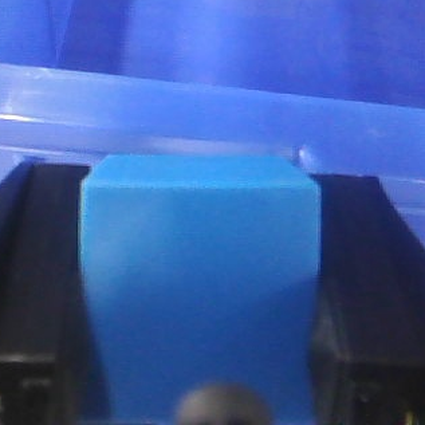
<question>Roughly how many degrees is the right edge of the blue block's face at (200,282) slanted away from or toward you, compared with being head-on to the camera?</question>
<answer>4 degrees away from me</answer>
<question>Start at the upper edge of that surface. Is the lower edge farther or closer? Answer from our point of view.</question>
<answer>farther</answer>
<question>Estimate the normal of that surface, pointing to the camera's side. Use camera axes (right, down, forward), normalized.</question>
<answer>x=0.08, y=0.25, z=-0.96</answer>
